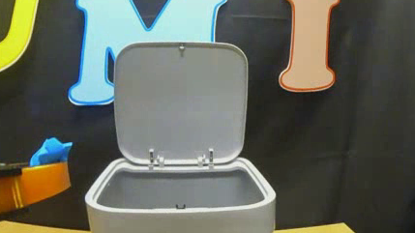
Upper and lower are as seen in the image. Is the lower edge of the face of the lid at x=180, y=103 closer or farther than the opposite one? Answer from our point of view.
farther
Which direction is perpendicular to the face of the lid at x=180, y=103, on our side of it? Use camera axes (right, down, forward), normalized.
x=0.09, y=0.24, z=-0.97
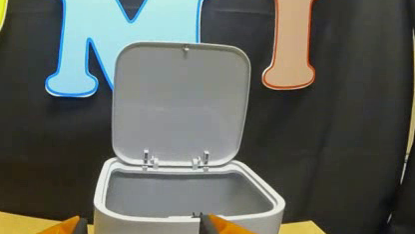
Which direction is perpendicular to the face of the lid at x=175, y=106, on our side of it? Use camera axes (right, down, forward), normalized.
x=0.23, y=0.31, z=-0.92
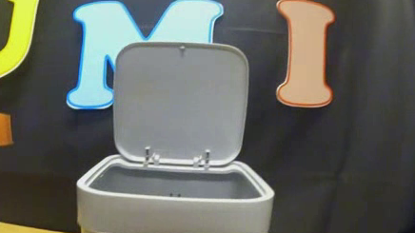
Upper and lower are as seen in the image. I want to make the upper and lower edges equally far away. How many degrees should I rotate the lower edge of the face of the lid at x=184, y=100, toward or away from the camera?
turn it 5 degrees toward the camera
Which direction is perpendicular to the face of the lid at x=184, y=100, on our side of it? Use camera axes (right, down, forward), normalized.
x=0.09, y=0.14, z=-0.99
